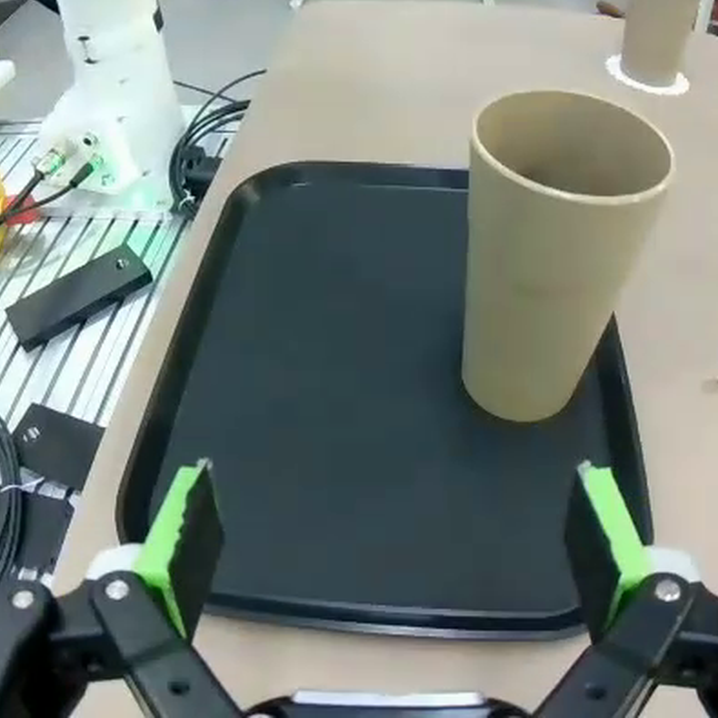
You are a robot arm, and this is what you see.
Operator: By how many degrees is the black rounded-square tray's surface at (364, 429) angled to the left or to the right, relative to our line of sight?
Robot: 1 degree left
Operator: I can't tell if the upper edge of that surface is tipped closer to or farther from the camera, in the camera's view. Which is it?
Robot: farther
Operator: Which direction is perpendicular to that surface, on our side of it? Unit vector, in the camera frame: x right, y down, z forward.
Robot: (-0.02, -0.63, -0.78)
